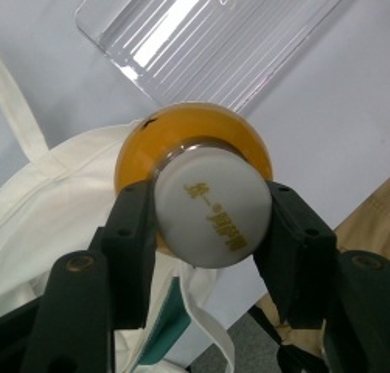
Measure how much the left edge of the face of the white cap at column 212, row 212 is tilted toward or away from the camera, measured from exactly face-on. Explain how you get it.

Normal (right, down, forward): x=0.07, y=0.18, z=-0.98
Result: Toward the camera by 7°

